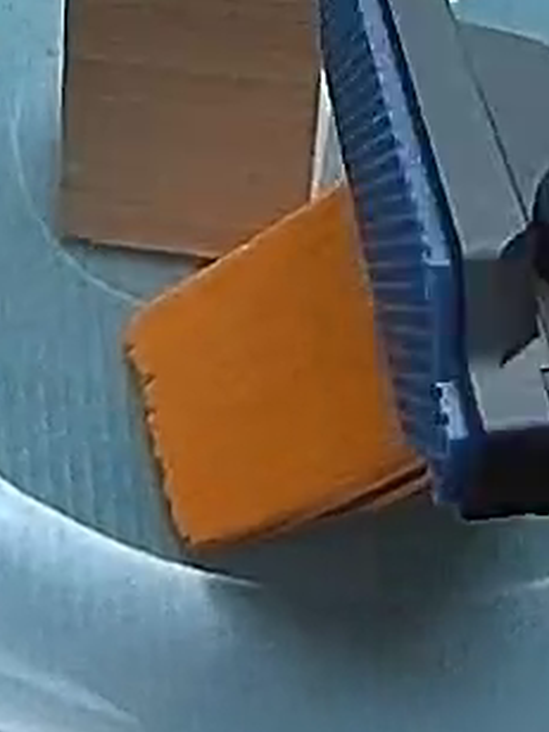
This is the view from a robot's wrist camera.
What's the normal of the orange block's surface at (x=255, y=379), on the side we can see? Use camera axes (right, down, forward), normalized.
[-0.71, 0.07, -0.70]

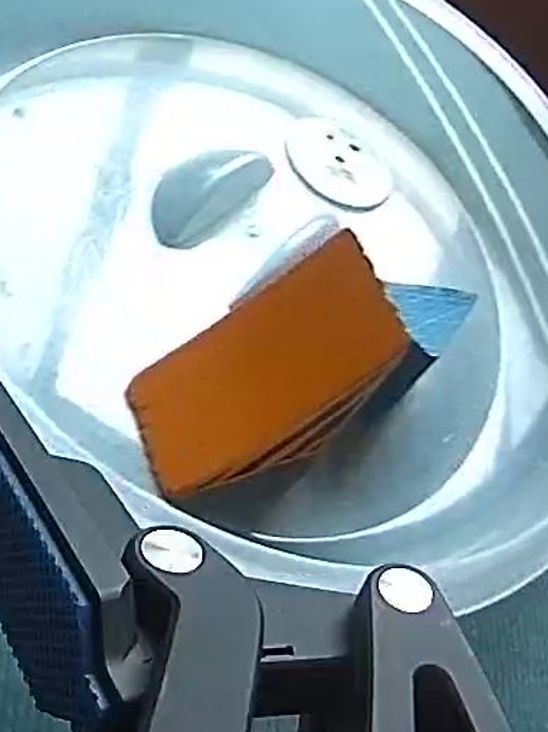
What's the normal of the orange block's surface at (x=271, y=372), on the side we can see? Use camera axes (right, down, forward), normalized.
[-0.30, -0.27, -0.91]

